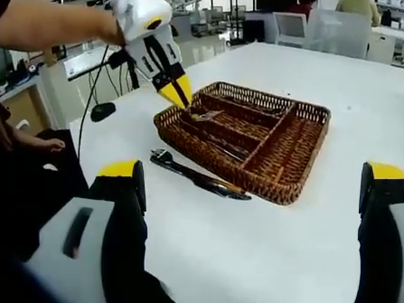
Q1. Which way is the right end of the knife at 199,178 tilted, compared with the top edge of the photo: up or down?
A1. down

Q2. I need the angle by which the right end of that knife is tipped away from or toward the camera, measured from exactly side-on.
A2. 28° toward the camera

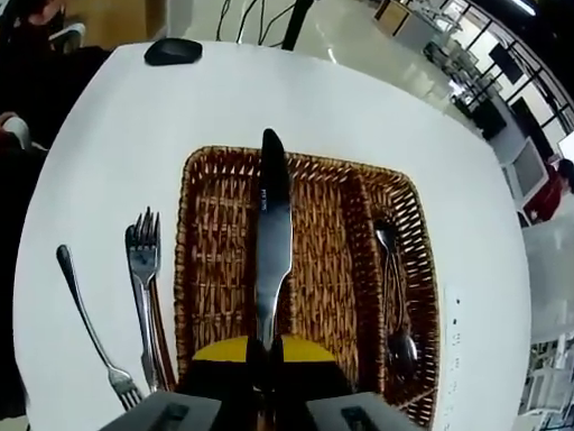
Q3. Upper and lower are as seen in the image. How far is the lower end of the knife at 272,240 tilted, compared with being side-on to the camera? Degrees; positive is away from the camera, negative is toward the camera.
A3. -23

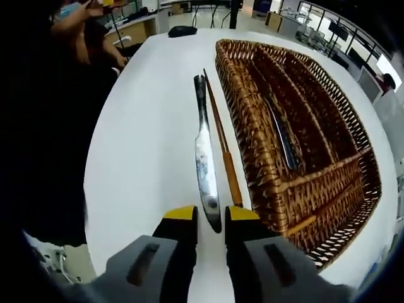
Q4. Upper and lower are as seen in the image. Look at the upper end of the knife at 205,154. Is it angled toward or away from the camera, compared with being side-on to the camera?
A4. away from the camera

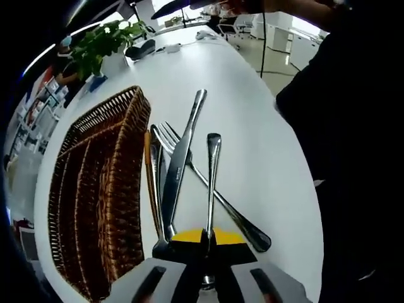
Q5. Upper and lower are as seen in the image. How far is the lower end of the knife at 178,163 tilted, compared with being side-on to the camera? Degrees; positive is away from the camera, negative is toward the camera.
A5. -32

